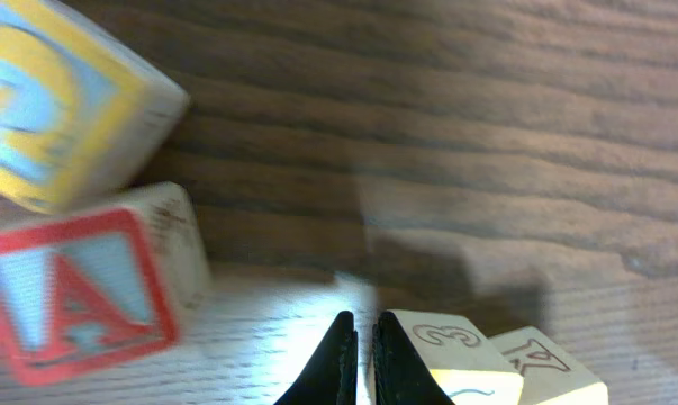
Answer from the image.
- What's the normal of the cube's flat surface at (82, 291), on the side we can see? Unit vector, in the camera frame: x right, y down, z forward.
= (0.15, 0.19, -0.97)
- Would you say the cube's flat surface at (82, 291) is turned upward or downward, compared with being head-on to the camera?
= down
